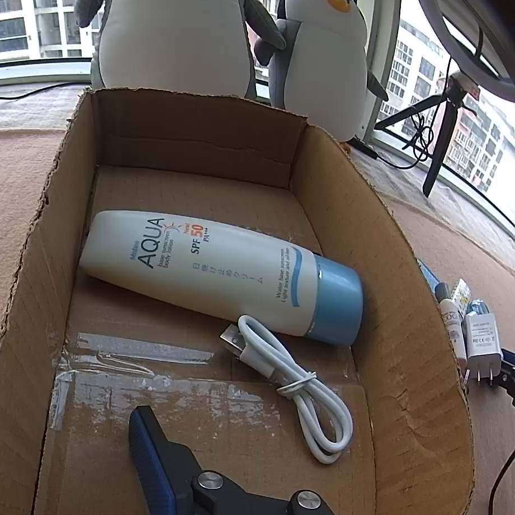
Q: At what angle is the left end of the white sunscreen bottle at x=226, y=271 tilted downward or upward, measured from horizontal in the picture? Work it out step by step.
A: Ends: left x=83, y=239; right x=362, y=315
Result: Up by 15 degrees.
